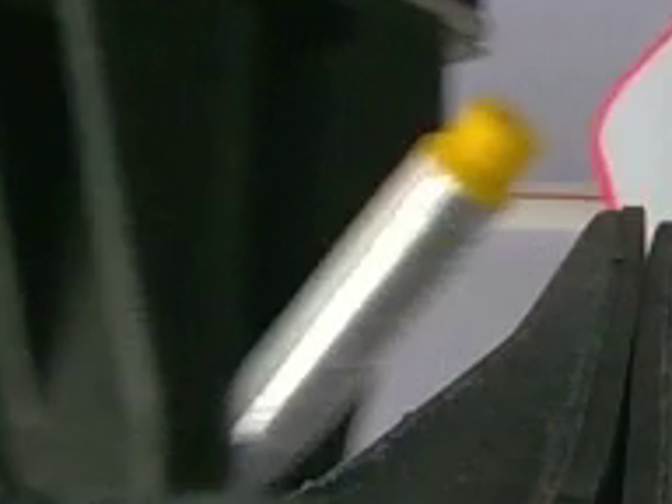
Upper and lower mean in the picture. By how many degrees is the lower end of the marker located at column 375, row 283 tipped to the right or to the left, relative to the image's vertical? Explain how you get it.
Ends: lower column 232, row 469; upper column 509, row 107
Result: Left by 37°.
